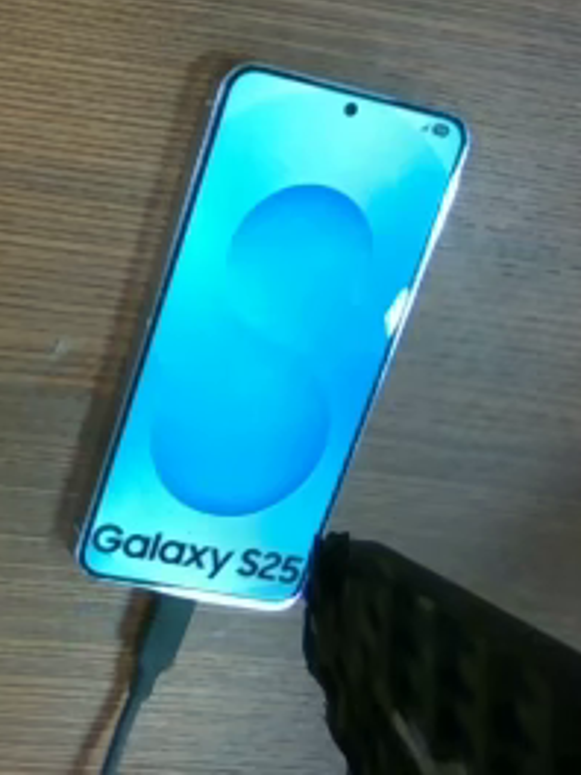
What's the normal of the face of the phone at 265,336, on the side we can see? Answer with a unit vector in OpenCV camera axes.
x=0.45, y=0.35, z=-0.82
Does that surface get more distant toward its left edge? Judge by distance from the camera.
Nope
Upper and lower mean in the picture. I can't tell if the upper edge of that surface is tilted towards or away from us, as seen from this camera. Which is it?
Towards
